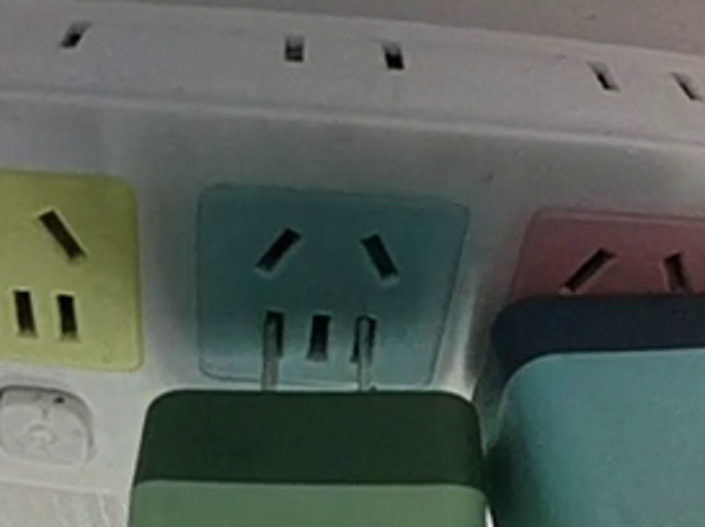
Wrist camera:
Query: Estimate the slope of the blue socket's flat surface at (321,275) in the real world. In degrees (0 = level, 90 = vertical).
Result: 0 degrees.
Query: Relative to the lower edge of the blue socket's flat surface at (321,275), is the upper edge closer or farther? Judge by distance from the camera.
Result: Closer.
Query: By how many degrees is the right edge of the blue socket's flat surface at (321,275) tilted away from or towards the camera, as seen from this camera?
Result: 0 degrees.
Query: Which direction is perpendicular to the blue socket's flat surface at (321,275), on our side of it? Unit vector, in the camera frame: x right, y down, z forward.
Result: [0.03, 0.61, -0.79]
